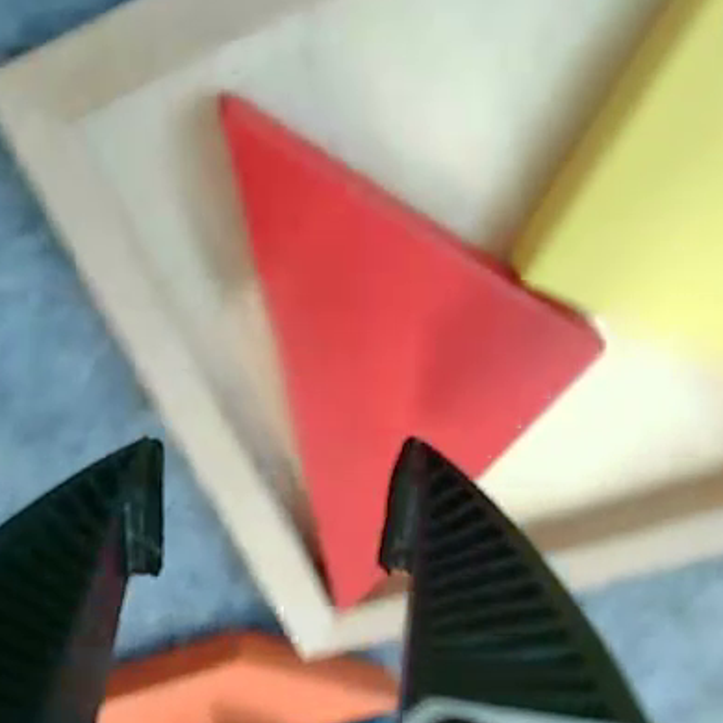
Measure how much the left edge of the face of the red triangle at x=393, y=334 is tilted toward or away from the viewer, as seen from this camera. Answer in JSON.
{"direction": "toward", "degrees": 4}
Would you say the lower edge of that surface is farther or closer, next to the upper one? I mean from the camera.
farther
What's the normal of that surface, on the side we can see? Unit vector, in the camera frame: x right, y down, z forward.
(0.03, 0.54, -0.84)
